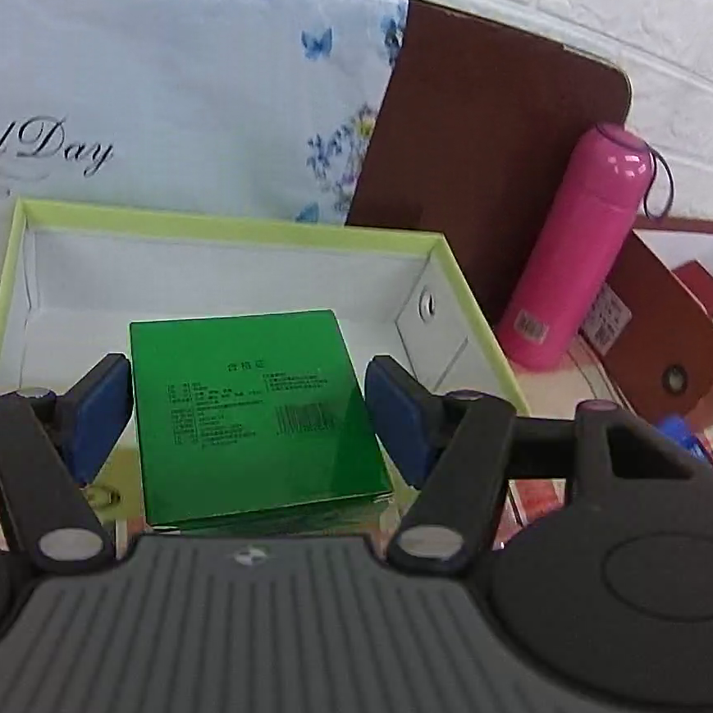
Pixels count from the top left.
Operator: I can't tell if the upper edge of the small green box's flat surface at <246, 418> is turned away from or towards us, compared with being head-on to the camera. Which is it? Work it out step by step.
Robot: Normal (right, down, forward): x=0.20, y=-0.52, z=-0.83
Result: away
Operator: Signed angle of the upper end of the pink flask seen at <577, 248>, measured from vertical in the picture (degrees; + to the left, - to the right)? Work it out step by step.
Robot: Ends: upper <627, 130>; lower <518, 363>
Result: -25
